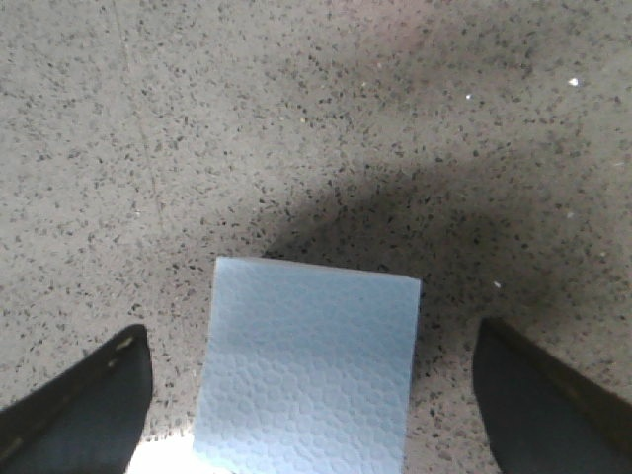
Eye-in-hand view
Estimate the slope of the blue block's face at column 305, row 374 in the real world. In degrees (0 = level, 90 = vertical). 1°
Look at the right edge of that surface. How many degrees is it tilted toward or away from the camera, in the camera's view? 5° toward
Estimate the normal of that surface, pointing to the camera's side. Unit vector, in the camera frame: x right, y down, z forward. [-0.07, -0.08, -0.99]
